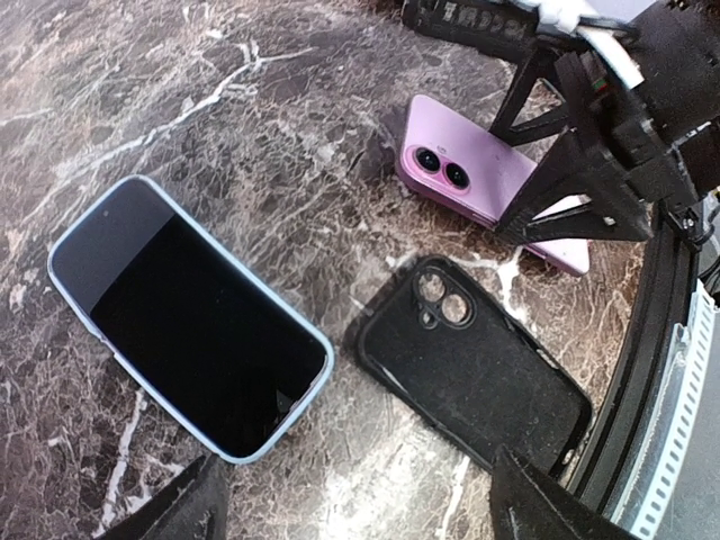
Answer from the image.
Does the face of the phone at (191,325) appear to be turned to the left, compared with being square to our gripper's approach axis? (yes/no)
No
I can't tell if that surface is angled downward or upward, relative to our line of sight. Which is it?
Up
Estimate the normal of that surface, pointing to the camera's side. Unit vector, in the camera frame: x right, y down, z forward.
(0.23, -0.30, -0.92)
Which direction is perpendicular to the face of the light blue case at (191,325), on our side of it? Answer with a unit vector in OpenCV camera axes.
(0.23, -0.30, -0.92)
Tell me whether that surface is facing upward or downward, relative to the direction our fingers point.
Up
